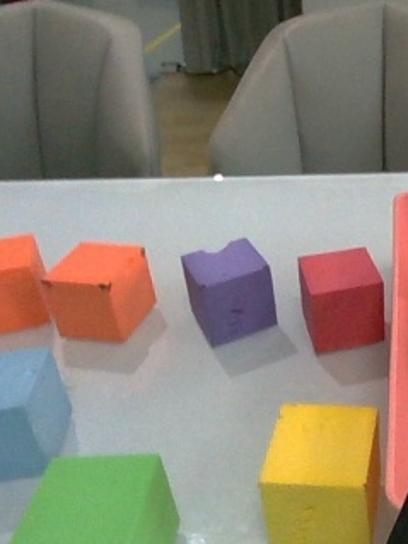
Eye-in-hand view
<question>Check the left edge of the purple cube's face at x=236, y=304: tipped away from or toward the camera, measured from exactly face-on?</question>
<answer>Toward</answer>
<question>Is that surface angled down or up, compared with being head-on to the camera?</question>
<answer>Down</answer>
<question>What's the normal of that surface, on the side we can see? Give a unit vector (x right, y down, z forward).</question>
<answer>(0.28, 0.49, -0.83)</answer>
